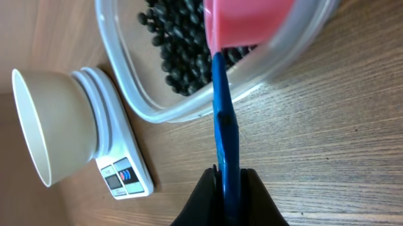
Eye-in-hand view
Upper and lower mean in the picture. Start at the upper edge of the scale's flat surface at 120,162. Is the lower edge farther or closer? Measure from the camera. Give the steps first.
Normal (right, down, forward): [-0.70, 0.34, -0.63]
Result: Farther.

